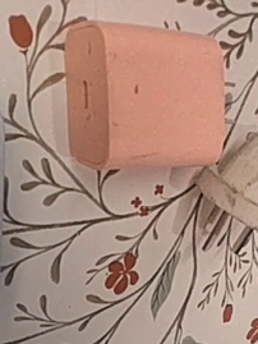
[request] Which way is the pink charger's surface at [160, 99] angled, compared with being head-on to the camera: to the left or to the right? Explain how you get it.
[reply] Normal (right, down, forward): [0.51, 0.18, -0.84]
Result: Right
